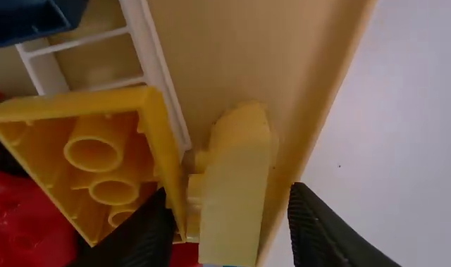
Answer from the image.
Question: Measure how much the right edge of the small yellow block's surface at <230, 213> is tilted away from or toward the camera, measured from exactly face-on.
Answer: Away by 2 degrees

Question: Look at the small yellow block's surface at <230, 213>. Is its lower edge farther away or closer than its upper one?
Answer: Farther away

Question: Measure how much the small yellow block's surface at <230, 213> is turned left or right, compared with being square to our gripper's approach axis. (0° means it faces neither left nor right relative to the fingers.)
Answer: Right by 2 degrees

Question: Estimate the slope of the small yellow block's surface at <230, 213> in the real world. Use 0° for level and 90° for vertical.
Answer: 3 degrees

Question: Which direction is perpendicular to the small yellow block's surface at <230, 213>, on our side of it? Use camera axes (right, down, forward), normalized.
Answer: (0.01, 0.48, -0.88)

